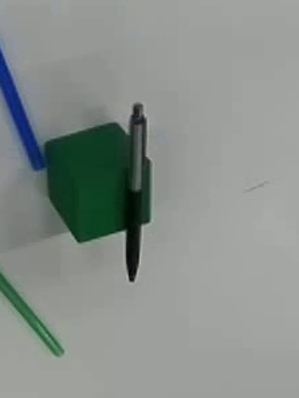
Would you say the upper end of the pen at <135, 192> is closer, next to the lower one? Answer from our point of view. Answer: yes
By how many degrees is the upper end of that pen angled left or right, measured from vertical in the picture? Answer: right by 3 degrees
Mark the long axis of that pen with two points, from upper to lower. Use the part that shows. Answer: <139, 105> and <131, 280>
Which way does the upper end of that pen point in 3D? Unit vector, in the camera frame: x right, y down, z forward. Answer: x=0.05, y=-0.76, z=-0.65
